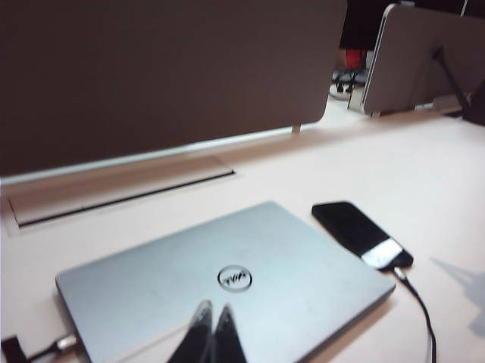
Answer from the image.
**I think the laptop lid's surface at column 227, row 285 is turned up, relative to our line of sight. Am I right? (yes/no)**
Yes

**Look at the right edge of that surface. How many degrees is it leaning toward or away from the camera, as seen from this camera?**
6 degrees away from the camera

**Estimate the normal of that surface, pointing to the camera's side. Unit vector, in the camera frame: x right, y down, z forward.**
[0.09, -0.89, -0.45]

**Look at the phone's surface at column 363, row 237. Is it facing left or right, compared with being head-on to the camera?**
Right

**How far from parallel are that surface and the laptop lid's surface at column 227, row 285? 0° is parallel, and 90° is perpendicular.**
1 degree

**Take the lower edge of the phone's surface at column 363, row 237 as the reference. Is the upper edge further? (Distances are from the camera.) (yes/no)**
Yes

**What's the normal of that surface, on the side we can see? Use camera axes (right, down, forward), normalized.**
[0.09, -0.88, -0.46]

